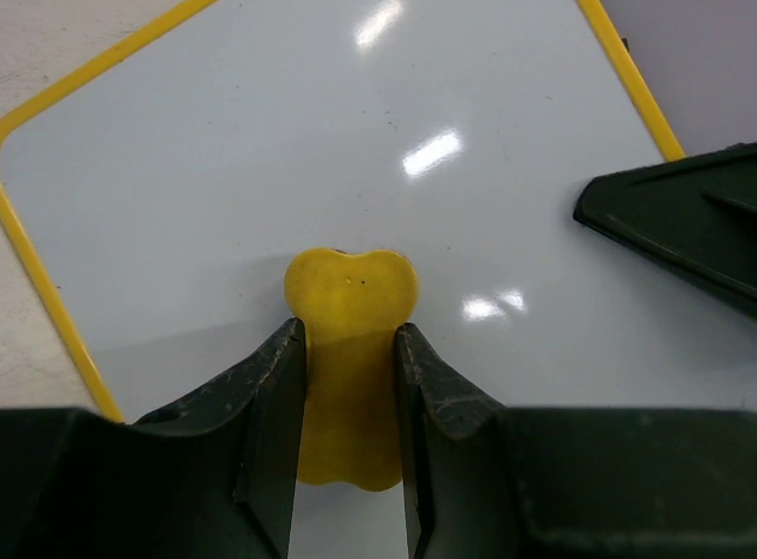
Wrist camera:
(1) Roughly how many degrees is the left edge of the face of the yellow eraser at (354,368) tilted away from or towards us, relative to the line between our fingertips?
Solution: 3° away
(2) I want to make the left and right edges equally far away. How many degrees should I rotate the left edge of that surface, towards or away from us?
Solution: turn it 6° towards us
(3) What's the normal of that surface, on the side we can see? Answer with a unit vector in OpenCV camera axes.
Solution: [-0.04, -0.01, -1.00]
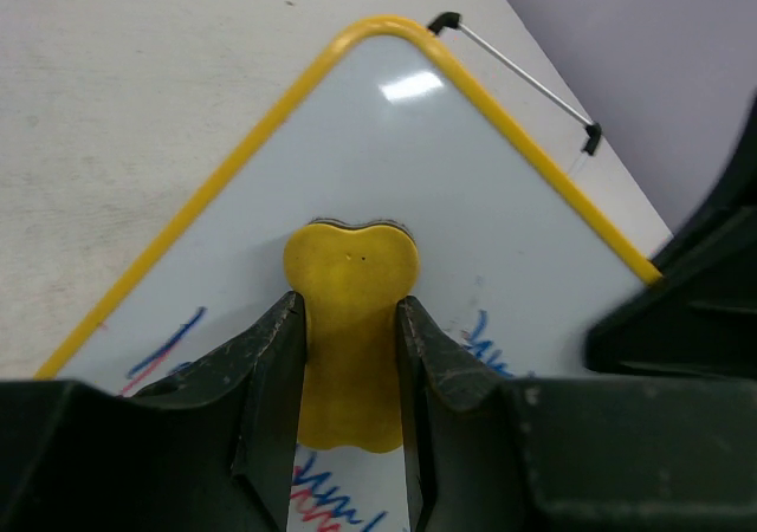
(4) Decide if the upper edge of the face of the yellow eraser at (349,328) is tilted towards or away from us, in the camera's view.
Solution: towards
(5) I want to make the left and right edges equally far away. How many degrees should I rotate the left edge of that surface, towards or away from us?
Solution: turn it 4° towards us
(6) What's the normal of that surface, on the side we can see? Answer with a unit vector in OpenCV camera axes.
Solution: [0.00, 0.14, -0.99]
